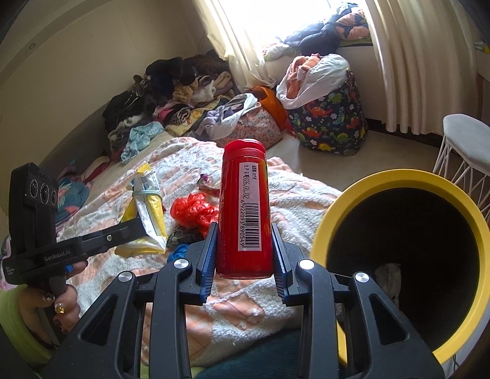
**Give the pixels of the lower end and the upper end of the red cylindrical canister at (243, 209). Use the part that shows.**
(243, 278) and (243, 139)

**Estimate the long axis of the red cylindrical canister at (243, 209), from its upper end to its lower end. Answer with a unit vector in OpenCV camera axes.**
x=0.01, y=0.87, z=-0.48

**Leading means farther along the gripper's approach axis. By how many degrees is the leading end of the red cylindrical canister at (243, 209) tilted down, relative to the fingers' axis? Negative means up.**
-44

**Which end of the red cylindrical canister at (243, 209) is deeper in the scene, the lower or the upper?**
upper

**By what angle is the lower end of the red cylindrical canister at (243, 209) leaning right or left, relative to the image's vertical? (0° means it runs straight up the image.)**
0°

